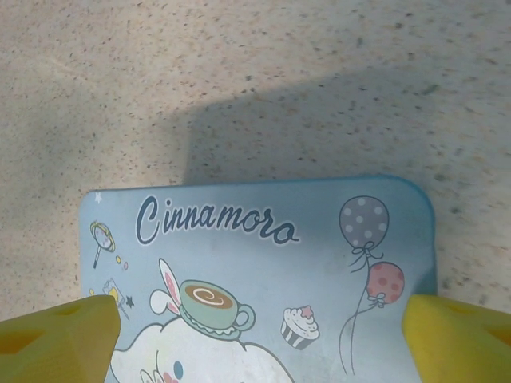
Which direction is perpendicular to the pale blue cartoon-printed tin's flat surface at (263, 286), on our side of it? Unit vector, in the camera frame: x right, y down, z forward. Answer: x=-0.45, y=-0.02, z=-0.89
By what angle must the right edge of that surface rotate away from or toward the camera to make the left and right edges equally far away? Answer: Turn it away from the camera by 26 deg
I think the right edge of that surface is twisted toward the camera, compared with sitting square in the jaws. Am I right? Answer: Yes
